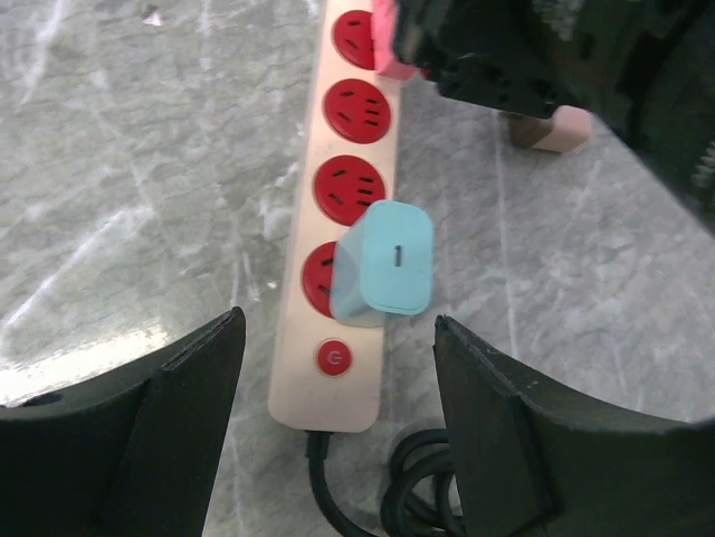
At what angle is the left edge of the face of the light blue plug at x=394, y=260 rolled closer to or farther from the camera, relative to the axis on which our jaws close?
closer to the camera by 15°
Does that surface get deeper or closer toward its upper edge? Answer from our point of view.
deeper
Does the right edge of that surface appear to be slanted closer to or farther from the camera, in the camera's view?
farther from the camera
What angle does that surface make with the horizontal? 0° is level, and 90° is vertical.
2°
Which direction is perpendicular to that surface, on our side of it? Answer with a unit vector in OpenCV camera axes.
[0.25, -0.23, -0.94]
